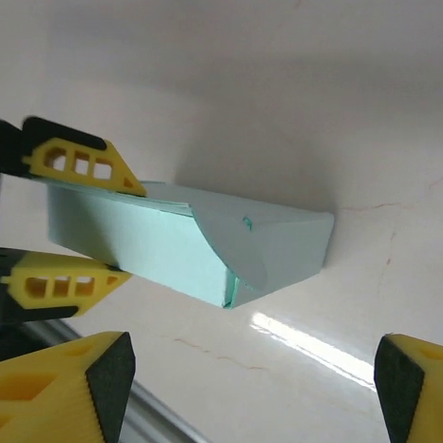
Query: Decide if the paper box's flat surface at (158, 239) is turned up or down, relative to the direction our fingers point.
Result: Up
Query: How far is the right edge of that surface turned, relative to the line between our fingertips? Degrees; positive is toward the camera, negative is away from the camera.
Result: 32
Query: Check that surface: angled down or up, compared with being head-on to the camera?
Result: Down
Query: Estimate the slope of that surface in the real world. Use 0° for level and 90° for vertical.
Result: 8 degrees
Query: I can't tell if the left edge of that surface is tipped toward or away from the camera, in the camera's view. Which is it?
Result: Away
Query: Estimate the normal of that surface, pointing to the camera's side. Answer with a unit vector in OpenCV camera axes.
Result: (-0.60, 0.14, -0.78)
